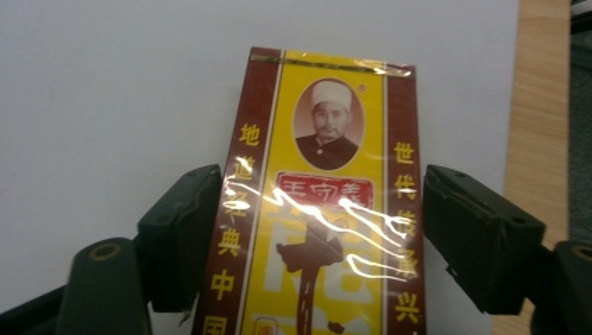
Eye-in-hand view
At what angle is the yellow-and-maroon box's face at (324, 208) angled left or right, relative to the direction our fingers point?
Right by 2 degrees

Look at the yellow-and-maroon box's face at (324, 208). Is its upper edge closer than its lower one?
No

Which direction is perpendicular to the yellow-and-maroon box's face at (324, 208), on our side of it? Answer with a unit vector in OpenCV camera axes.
(0.04, -0.34, -0.94)

